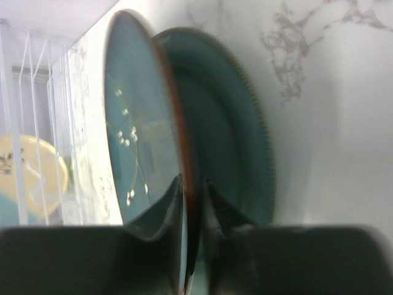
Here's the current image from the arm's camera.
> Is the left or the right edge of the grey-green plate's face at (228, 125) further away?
Left
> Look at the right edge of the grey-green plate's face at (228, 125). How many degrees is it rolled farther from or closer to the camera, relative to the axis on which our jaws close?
Closer by 47°
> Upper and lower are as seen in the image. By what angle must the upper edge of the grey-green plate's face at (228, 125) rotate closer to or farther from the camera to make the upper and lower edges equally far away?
Turn it farther from the camera by 4°
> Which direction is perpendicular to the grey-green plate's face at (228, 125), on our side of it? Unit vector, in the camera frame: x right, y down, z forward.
[-0.72, 0.12, -0.68]
